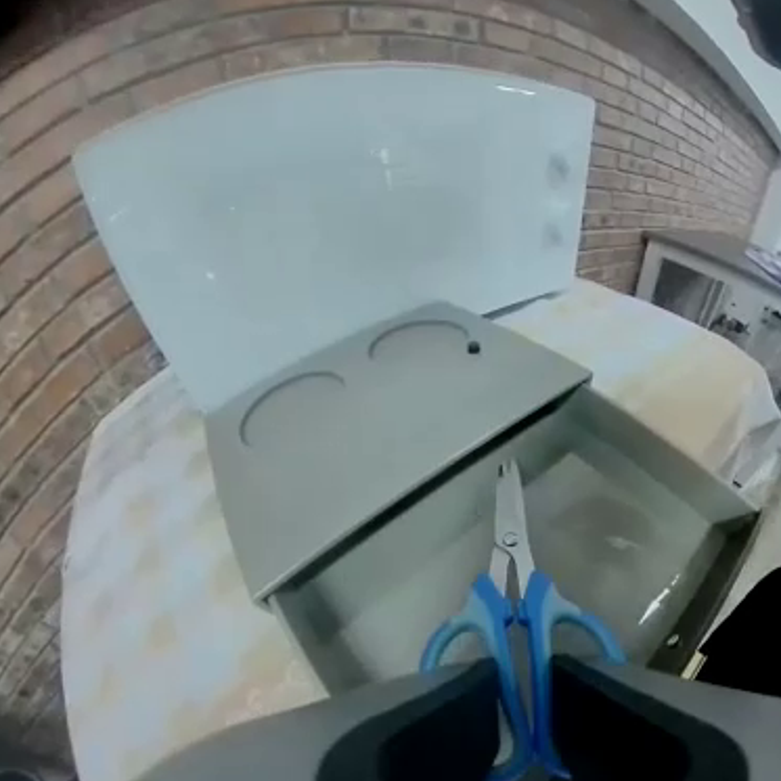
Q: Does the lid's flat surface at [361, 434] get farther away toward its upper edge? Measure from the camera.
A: Yes.
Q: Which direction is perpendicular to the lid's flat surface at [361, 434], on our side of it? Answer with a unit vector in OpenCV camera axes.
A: x=-0.25, y=-0.80, z=-0.54
